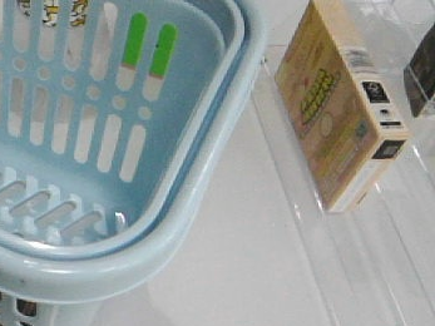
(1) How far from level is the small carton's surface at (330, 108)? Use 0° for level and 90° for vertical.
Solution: 90°
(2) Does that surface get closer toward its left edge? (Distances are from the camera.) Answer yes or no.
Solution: No
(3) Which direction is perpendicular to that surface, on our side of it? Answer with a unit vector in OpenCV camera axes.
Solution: (-0.93, -0.01, -0.37)
